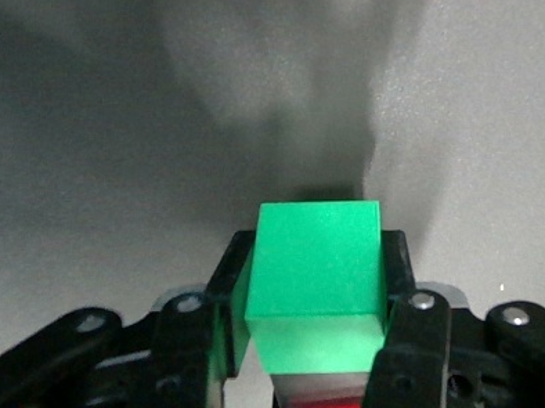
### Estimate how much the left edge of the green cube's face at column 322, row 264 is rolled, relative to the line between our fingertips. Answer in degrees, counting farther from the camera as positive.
-2

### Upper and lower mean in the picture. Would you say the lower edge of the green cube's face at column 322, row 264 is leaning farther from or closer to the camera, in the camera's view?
Closer to the camera

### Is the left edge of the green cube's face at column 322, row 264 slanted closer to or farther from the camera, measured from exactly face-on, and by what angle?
Farther from the camera by 2 deg

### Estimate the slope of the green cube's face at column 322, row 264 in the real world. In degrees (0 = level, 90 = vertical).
87 deg

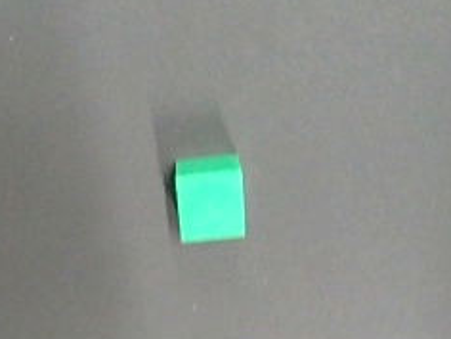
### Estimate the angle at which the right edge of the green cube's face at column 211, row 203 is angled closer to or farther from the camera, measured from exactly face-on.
Farther from the camera by 1 deg

